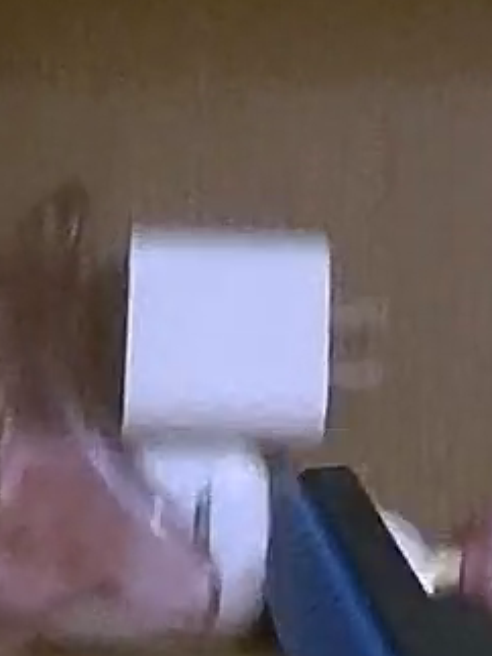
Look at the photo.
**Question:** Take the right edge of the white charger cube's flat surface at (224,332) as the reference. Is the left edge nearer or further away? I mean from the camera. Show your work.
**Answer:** Normal (right, down, forward): x=0.17, y=-0.12, z=-0.98
Result: Nearer

